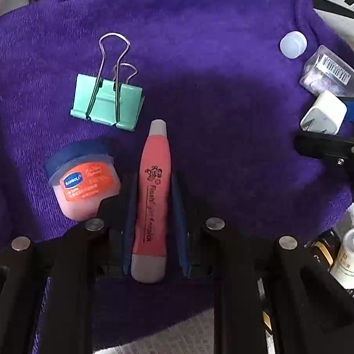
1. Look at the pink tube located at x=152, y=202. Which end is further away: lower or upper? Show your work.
Ends: lower x=146, y=283; upper x=158, y=119
Axis, upper to lower (right, down, forward): x=-0.03, y=0.95, z=-0.30
Result: Upper
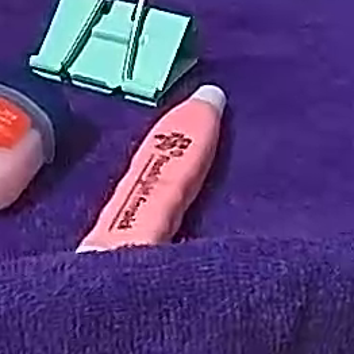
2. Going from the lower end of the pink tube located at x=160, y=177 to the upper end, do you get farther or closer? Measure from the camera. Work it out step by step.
Ends: upper x=220, y=90; lower x=103, y=266
Axis, lower to upper (right, down, forward): x=0.33, y=-0.53, z=0.78
Result: Farther
